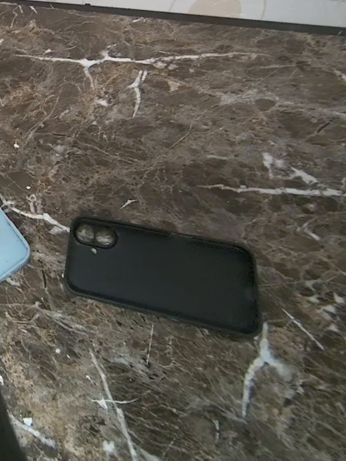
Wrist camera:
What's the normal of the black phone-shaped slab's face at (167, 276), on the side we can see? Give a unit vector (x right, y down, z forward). (0.27, -0.38, -0.89)
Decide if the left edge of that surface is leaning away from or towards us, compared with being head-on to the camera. Towards.
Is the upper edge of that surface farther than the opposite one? Yes.
